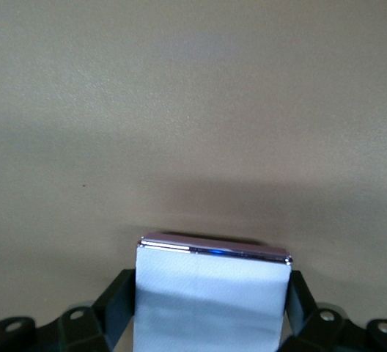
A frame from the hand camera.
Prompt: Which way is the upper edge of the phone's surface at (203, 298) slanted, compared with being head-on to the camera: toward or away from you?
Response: toward

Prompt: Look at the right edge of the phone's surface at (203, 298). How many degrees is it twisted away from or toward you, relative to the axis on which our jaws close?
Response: 2° toward

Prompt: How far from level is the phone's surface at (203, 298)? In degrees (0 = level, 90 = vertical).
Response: 3°

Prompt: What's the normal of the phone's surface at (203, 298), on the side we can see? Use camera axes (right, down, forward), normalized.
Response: (-0.16, 0.11, -0.98)

